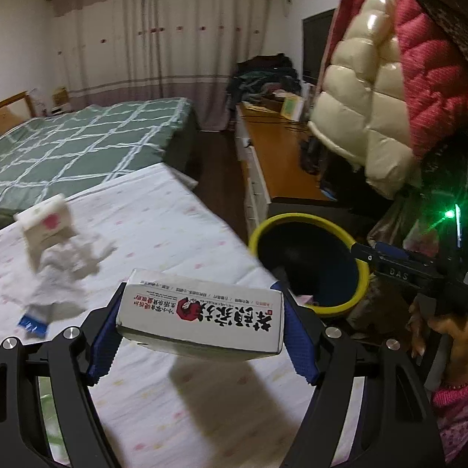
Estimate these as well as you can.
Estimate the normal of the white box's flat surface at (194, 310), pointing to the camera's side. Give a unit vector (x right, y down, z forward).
x=0.22, y=-0.64, z=-0.74
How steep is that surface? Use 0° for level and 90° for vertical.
9 degrees
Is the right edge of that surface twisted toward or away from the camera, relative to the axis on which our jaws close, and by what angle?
away from the camera by 5 degrees
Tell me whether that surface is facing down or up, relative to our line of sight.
up
